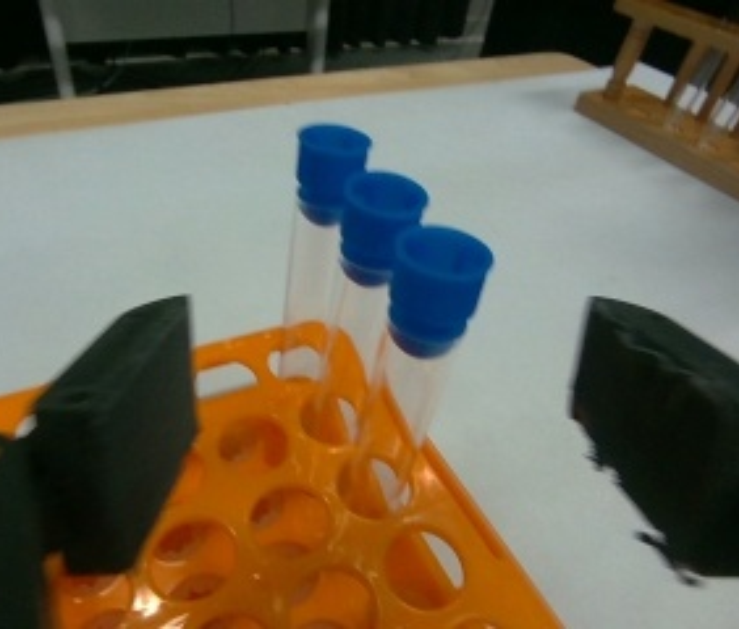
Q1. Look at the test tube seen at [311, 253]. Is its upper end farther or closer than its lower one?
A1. Closer.

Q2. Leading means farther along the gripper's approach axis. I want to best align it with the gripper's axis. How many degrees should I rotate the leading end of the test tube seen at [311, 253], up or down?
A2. Turn it 64 degrees up.

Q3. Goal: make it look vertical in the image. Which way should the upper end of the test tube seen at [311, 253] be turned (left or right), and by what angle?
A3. Turn it 11 degrees left.

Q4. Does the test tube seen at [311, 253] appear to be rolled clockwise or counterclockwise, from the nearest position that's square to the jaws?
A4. Clockwise.

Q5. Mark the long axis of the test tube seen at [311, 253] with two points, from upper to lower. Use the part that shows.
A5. [335, 124] and [288, 377]

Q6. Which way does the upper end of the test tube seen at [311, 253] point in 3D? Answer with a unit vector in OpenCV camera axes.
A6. x=0.21, y=-0.71, z=-0.67

